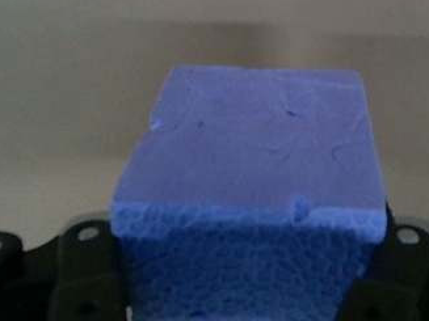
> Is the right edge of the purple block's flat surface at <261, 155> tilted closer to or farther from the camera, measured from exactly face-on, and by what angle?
0°.
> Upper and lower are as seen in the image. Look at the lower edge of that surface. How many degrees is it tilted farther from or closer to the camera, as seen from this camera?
50° closer.
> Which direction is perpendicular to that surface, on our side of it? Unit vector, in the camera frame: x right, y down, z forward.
[-0.04, -0.76, -0.65]
